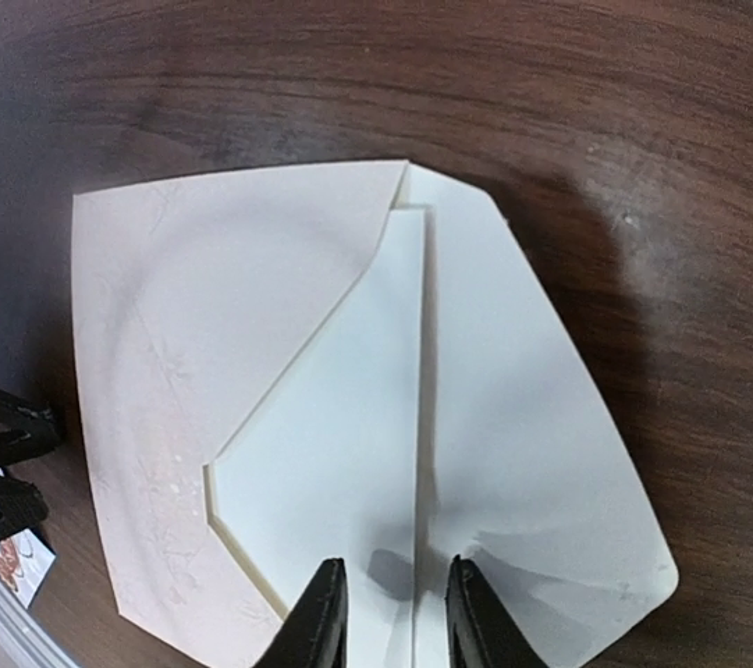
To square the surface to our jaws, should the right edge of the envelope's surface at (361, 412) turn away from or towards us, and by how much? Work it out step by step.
Normal (right, down, forward): [-0.38, 0.13, -0.92]
Line between the fingertips: [1.00, -0.02, -0.04]
Result: Turn it 20° away from us.
